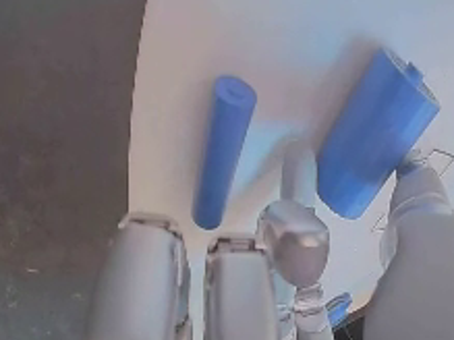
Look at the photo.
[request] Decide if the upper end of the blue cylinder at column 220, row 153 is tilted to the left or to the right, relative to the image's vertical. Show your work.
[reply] Ends: upper column 238, row 78; lower column 206, row 229
Result: Right
